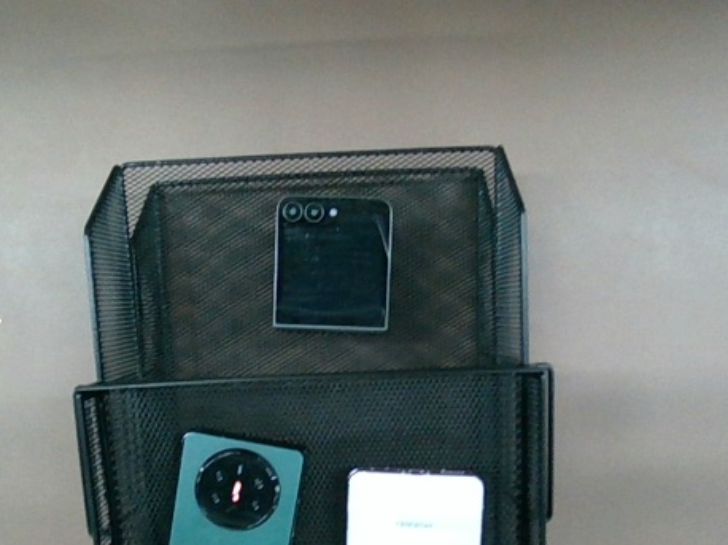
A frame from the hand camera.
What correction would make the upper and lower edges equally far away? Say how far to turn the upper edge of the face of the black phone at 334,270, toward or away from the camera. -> Turn it toward the camera by 4°
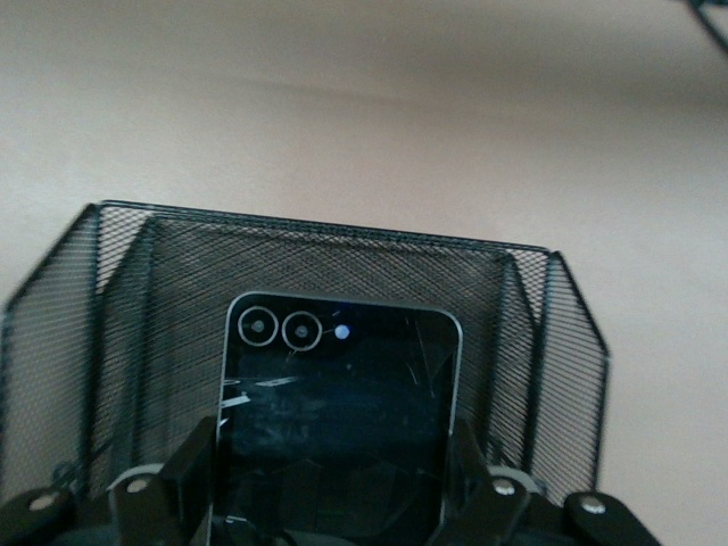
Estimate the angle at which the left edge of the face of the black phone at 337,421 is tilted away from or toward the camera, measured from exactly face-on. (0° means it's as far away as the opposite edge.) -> 0°
